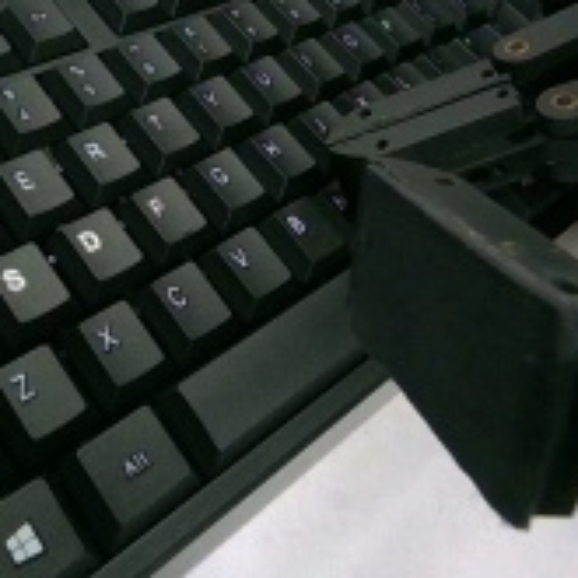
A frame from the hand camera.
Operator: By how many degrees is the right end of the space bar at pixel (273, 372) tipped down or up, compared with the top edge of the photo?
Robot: Up by 38 deg
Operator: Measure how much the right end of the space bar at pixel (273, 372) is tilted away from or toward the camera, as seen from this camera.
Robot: Away from the camera by 37 deg
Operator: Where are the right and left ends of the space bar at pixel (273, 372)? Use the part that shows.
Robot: (366, 299) and (180, 443)
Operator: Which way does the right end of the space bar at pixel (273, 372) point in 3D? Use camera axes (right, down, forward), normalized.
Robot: (0.62, -0.44, 0.65)
